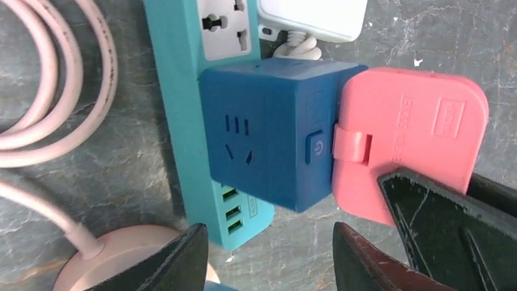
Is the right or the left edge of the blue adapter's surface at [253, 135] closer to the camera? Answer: right
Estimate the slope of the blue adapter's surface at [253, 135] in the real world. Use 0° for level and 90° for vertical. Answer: 65°
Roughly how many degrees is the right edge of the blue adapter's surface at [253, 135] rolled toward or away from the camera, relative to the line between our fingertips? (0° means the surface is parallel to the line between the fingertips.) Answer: 35° toward
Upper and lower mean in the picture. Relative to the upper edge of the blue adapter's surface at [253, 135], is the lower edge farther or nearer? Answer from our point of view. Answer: farther
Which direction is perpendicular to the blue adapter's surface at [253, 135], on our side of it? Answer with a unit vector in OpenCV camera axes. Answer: x=-0.61, y=0.25, z=-0.76
